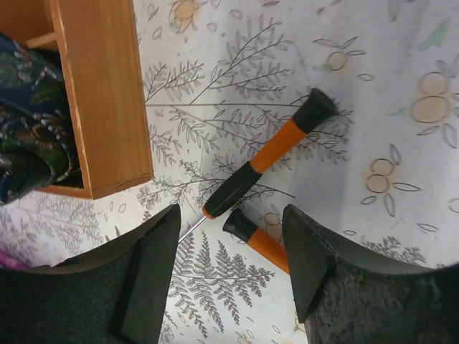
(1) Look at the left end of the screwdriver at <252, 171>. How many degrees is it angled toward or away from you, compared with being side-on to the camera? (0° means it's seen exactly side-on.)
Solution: 33 deg away
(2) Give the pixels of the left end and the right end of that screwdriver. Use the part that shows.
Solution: <178, 241> and <328, 97>
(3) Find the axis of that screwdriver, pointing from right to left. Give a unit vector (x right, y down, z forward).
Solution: (-0.59, 0.61, 0.53)
